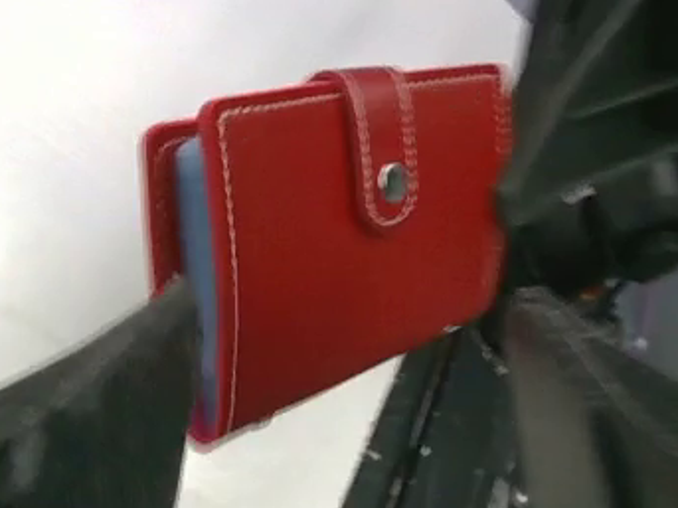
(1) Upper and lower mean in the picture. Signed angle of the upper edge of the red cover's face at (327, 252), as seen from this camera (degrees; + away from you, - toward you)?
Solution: -14
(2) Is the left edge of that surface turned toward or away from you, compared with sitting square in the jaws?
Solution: Toward
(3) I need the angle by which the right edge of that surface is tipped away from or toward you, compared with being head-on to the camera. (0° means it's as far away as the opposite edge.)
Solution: 35 degrees away
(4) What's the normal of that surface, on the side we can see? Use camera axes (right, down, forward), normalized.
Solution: [0.58, 0.20, -0.79]
